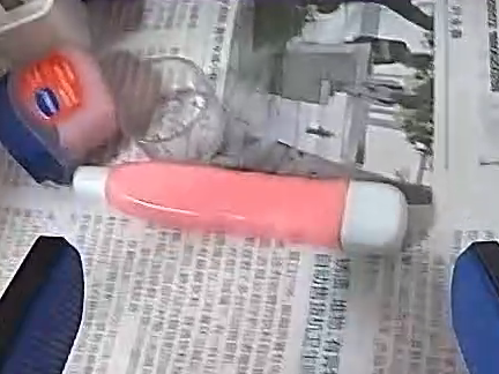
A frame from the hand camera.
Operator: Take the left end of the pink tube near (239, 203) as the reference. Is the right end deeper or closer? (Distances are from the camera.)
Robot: closer
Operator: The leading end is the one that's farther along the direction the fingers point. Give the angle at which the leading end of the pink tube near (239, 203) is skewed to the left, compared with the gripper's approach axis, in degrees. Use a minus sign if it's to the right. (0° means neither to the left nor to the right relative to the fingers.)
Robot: 72
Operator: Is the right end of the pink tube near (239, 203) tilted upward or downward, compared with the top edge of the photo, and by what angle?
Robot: down by 7°
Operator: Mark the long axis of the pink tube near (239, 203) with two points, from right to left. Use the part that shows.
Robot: (406, 220) and (73, 181)
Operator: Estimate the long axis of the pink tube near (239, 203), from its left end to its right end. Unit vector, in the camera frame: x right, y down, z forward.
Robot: [0.94, 0.10, -0.33]
